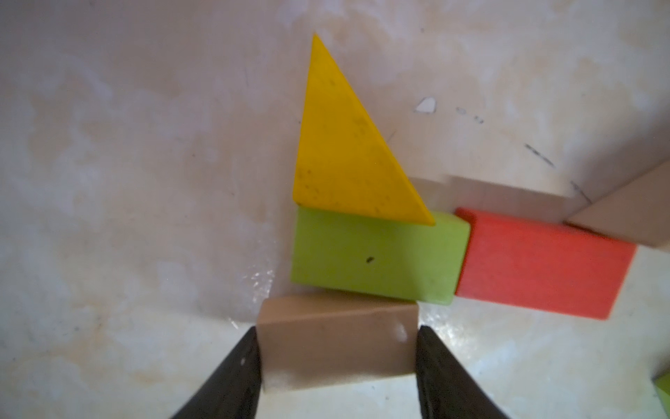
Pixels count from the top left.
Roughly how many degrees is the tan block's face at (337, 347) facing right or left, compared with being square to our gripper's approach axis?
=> 3 degrees right.
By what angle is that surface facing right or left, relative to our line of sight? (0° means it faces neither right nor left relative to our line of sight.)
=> 4 degrees right.
